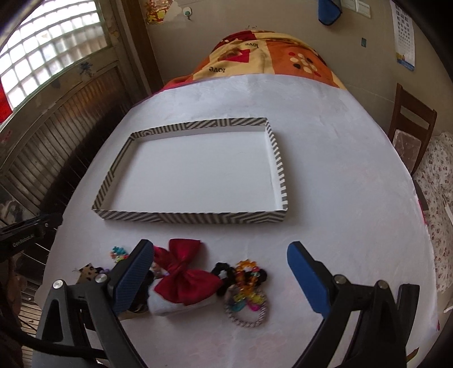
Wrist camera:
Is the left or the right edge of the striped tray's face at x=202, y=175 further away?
Left
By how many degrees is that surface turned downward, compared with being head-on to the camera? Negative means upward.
-41
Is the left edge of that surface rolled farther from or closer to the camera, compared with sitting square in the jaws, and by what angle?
7° farther
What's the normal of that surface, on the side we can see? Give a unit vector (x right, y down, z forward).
[-0.09, -0.60, -0.79]
